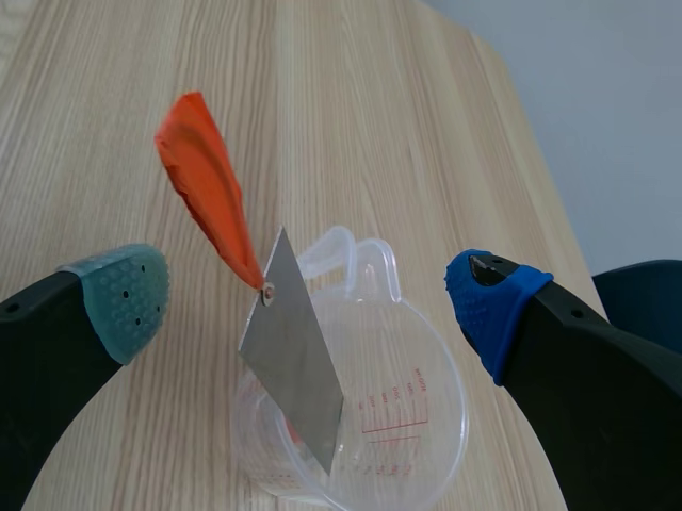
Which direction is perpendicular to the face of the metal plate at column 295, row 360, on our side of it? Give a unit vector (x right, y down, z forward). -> (0.97, 0.07, -0.23)
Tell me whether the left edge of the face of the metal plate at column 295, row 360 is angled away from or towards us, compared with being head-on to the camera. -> towards
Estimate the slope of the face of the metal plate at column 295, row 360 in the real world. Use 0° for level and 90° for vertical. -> 51 degrees
